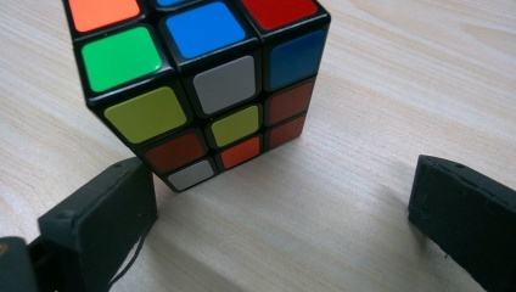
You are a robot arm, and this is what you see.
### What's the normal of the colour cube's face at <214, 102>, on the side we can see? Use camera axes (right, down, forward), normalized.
(0.45, 0.78, -0.43)

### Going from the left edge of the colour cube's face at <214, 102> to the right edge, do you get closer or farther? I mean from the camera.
farther

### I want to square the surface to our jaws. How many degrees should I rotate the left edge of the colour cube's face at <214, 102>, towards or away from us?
turn it 27° away from us

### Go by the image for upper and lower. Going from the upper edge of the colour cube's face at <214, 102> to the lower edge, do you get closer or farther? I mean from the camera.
farther

